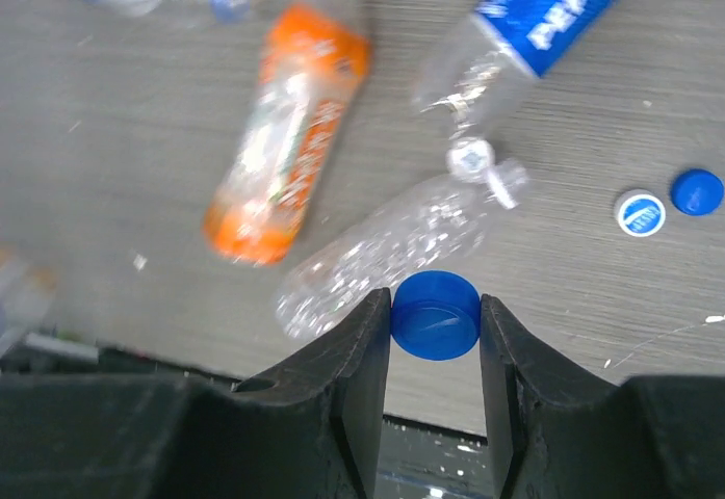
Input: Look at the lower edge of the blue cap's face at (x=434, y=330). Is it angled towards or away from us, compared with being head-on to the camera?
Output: Away.
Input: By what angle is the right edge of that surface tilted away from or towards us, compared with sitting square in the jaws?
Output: 3° towards.
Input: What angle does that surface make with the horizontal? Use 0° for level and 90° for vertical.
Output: 14°.
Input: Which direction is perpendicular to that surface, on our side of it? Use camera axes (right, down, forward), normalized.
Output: x=-0.21, y=0.48, z=-0.85
